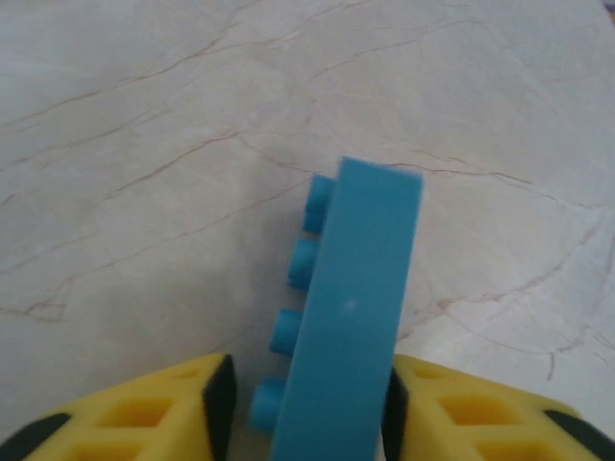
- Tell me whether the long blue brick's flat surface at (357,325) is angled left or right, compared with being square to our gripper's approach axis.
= Right.
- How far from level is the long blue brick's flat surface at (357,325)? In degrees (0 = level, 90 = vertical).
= 12 degrees.
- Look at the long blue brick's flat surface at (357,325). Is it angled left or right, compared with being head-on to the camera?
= Right.
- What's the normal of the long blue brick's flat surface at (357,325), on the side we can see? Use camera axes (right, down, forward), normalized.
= x=0.13, y=-0.18, z=-0.98
